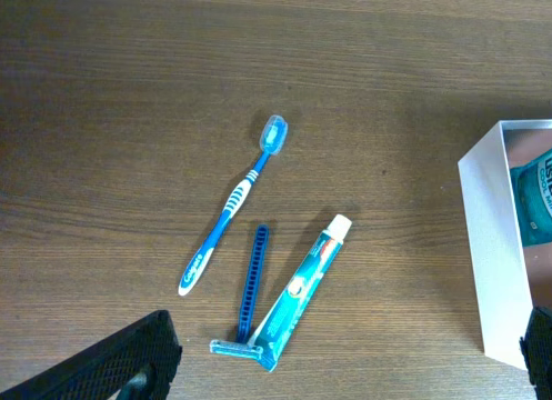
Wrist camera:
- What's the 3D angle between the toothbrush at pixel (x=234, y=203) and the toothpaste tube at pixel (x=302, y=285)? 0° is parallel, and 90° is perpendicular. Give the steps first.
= Ends: lower (x=179, y=294); upper (x=286, y=120)
Axis, upper to lower (right, down, forward): x=-0.49, y=0.86, z=-0.17
Other ends: upper (x=345, y=216); lower (x=254, y=362)
Other axis, lower to upper: x=0.55, y=-0.83, z=0.07
Result: 6°
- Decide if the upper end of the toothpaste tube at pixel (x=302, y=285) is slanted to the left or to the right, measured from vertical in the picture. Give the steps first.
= Ends: upper (x=345, y=216); lower (x=254, y=362)
Result: right
